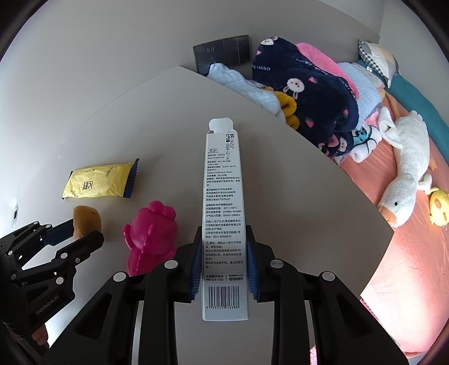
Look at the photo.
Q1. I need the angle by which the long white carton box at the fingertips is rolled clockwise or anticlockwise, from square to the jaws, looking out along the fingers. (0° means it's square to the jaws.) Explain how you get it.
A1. Ends: upper (221, 118); lower (225, 320)
Axis, lower to upper (right, down, forward): [-0.02, -0.89, 0.46]
Fingers: [0.00, -0.22, 0.98]
Result: 2 degrees anticlockwise

